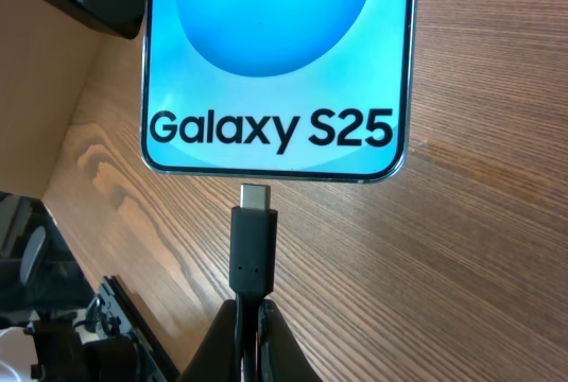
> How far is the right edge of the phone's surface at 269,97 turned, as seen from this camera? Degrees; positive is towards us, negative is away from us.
12
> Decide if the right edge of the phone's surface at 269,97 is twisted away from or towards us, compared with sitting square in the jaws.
Towards us
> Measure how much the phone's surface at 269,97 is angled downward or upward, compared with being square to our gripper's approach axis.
Upward by 22 degrees
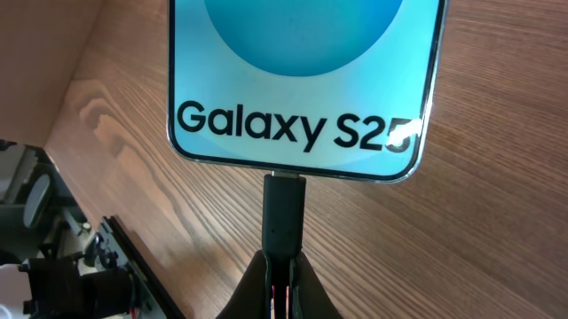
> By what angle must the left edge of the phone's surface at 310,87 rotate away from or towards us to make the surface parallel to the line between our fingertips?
Turn it towards us by 7 degrees
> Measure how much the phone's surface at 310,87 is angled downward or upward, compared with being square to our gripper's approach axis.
Upward by 15 degrees
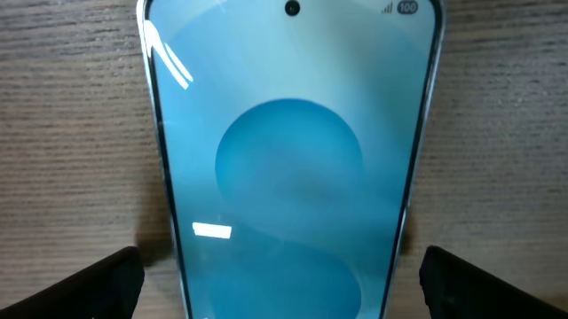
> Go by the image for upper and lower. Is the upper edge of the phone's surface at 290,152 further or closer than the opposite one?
Closer
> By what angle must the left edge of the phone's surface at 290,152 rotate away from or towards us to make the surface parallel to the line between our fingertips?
Turn it away from us by 2 degrees
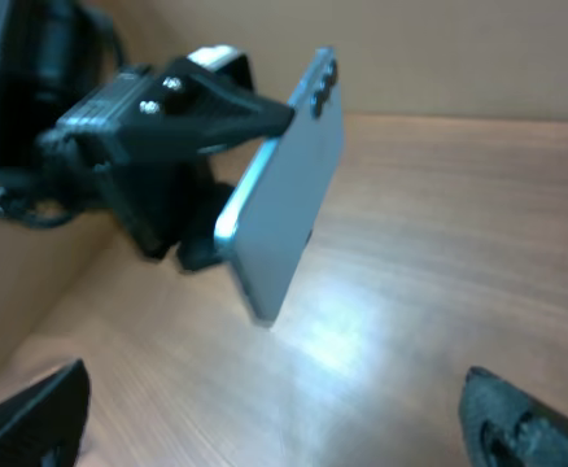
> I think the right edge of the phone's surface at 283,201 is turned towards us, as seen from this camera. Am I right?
Nope
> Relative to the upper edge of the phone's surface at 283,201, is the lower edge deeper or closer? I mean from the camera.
Deeper
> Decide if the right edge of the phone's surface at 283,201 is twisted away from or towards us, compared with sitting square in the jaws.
Away from us
